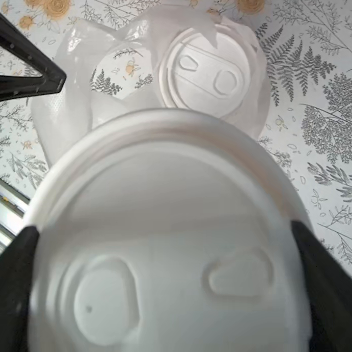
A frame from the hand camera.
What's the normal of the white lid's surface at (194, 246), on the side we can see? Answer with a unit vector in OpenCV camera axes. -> x=-0.06, y=-0.04, z=-1.00
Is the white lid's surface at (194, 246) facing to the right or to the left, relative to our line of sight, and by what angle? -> left by 1 deg
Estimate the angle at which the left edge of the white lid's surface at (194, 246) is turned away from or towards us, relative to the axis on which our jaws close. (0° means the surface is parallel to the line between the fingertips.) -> away by 6 deg
